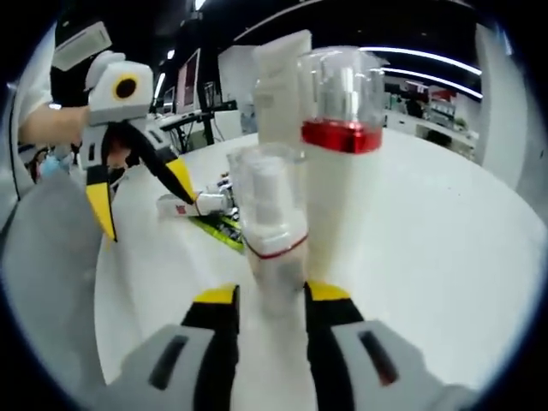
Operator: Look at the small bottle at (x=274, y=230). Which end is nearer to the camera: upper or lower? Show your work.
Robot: Ends: upper (x=265, y=144); lower (x=282, y=315)
Axis, lower to upper (right, down, forward): x=-0.09, y=-0.92, z=-0.38
Result: the upper end
